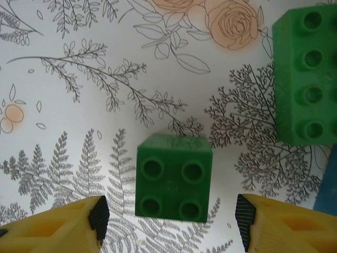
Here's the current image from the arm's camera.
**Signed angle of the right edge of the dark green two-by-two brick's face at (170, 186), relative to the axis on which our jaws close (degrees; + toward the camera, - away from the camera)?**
5

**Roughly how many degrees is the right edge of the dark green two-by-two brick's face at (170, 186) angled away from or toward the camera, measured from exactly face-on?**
5° toward the camera

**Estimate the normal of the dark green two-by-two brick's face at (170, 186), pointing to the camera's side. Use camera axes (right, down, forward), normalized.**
(-0.10, 0.03, -0.99)

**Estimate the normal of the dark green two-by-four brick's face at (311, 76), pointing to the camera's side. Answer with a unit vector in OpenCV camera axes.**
(-0.21, 0.11, -0.97)

